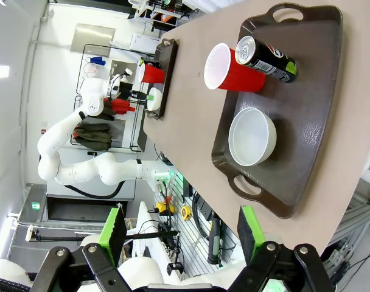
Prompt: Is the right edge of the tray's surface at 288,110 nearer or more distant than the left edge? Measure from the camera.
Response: Nearer

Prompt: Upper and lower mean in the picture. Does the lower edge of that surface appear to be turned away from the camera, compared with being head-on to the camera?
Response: No

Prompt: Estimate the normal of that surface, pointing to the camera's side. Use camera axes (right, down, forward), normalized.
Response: (-0.89, -0.08, -0.45)

